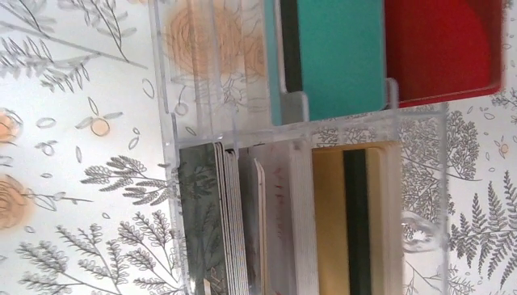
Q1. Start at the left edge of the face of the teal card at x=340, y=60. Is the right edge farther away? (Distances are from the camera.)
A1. No.

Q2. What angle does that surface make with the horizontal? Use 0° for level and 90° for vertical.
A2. 61 degrees.

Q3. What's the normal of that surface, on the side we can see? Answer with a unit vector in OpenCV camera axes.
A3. [-0.70, 0.03, -0.72]

